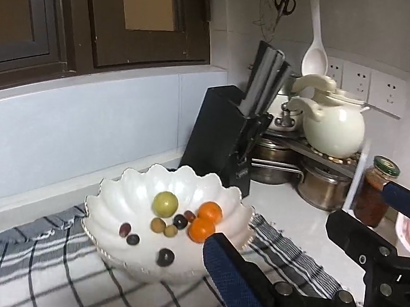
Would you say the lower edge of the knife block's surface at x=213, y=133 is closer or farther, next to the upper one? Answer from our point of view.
farther

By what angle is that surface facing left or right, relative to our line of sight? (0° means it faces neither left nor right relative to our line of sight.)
left by 43 degrees

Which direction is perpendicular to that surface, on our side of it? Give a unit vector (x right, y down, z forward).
x=-0.70, y=0.21, z=-0.69

